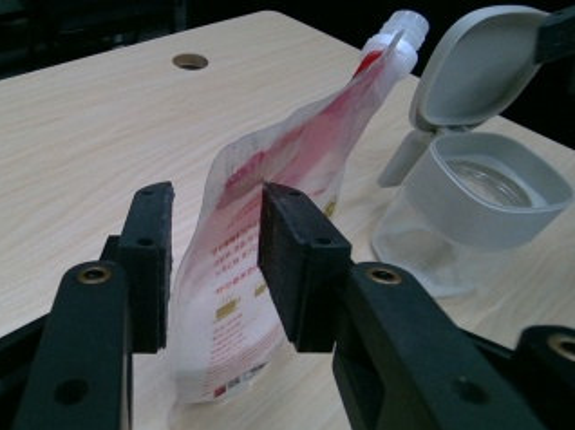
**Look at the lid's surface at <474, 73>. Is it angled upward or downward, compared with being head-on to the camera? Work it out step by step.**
Normal (right, down, forward): [0.31, 0.68, -0.66]
Result: down

